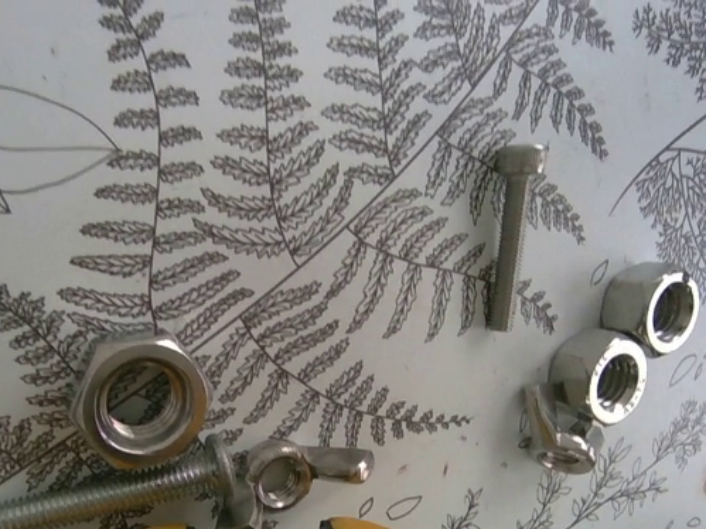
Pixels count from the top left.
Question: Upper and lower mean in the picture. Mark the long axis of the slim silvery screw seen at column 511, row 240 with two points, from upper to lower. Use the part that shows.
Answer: column 522, row 144 and column 500, row 331

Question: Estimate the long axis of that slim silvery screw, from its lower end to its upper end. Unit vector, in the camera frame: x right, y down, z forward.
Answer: [0.04, -0.99, -0.11]

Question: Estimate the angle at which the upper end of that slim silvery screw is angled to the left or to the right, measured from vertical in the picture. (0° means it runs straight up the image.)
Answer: Right by 7 deg.

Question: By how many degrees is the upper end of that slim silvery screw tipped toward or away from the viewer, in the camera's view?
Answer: Toward by 4 deg.

